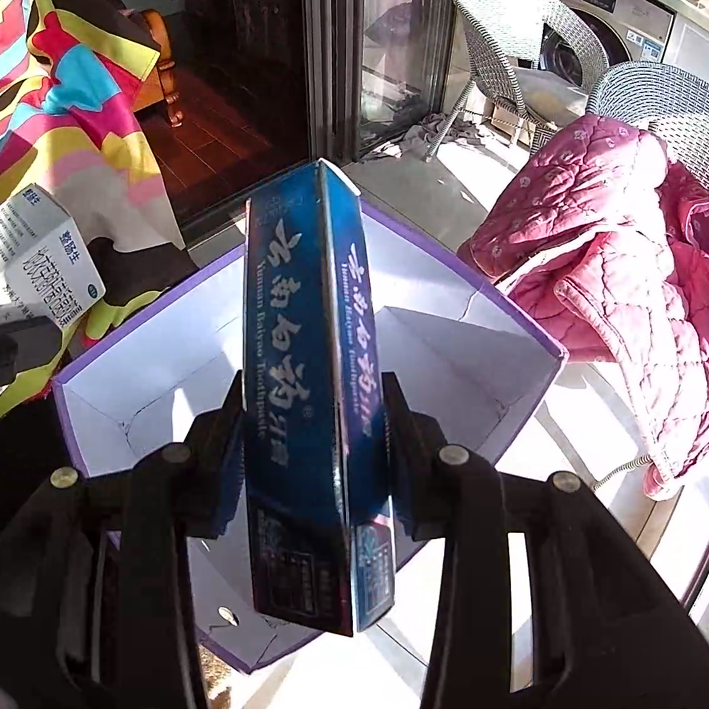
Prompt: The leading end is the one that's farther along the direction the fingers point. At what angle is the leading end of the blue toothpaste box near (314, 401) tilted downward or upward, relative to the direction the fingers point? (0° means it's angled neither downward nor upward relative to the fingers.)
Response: Up by 49 degrees

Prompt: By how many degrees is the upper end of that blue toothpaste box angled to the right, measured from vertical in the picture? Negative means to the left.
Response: -4

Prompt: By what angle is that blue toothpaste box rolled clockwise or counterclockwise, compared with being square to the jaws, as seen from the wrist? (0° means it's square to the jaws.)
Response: CCW by 5 degrees

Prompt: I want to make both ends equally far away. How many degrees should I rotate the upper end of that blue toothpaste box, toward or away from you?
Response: Turn it toward me by 14 degrees

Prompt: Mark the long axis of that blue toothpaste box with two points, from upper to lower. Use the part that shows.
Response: (300, 161) and (330, 636)

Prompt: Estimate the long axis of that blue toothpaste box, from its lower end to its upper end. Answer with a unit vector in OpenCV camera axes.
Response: (-0.10, -0.96, 0.27)

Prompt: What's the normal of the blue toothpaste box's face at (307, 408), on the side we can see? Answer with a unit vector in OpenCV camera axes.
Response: (-0.45, -0.21, -0.87)

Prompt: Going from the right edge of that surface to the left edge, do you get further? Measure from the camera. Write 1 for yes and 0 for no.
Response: 1

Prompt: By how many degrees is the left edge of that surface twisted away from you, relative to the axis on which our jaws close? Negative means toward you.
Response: 32

